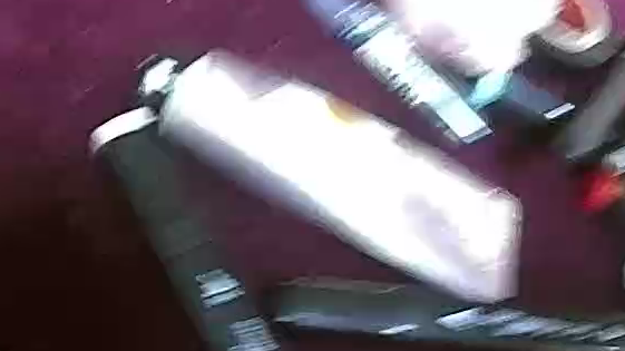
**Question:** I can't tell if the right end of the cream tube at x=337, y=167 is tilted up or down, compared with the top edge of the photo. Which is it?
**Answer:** Down

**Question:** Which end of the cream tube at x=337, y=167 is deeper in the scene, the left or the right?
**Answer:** The right end

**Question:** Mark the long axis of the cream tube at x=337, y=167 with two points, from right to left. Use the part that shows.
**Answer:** x=522, y=275 and x=148, y=66

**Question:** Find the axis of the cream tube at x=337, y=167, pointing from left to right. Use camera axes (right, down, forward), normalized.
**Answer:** [0.84, 0.45, 0.32]

